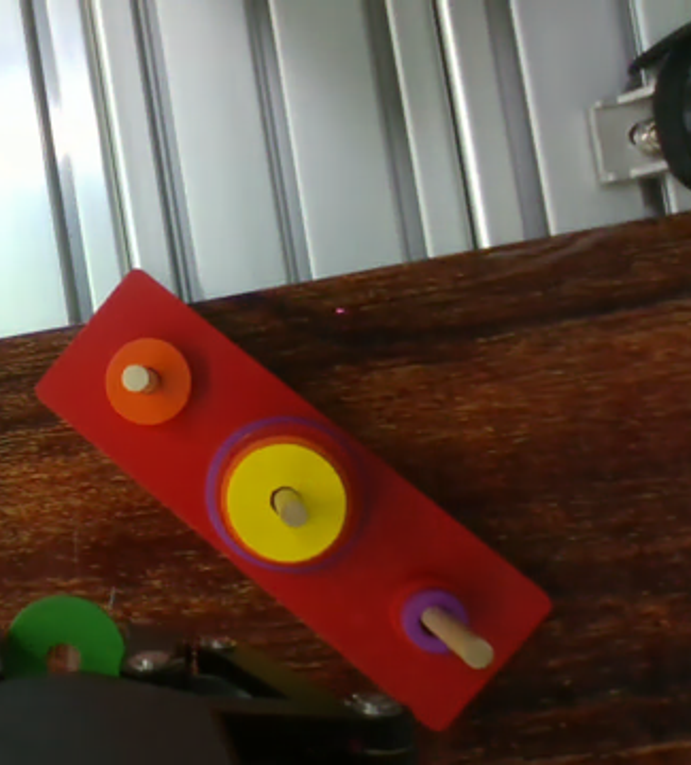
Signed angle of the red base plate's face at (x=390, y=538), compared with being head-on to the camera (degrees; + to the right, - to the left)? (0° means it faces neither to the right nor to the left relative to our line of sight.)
9
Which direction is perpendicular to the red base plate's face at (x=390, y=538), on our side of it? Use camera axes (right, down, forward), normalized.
(0.12, 0.02, -0.99)
